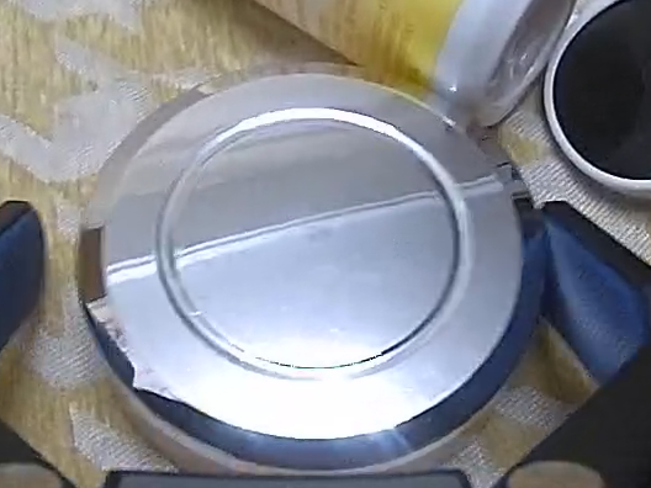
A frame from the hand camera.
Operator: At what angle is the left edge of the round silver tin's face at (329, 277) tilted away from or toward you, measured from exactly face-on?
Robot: 0 deg
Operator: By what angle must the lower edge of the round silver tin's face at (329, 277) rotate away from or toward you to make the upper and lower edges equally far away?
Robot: turn it 24 deg away from me
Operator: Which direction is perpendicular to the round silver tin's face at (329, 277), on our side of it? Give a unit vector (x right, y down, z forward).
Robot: x=0.00, y=-0.44, z=-0.90
